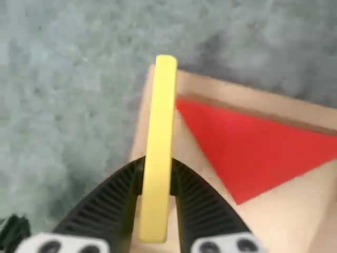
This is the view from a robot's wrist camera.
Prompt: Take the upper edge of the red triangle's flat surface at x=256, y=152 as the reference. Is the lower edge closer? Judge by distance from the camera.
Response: No.

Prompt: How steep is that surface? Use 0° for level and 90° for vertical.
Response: 1 degree.

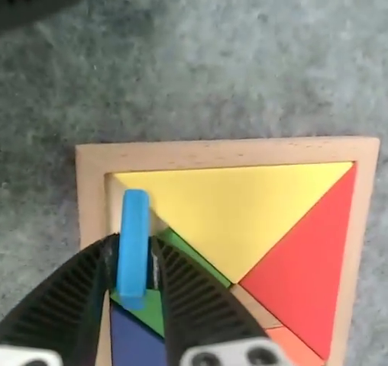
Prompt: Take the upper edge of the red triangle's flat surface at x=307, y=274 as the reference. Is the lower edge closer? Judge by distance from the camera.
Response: No.

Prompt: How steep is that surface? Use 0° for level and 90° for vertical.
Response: 0 degrees.

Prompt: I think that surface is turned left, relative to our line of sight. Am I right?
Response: No.

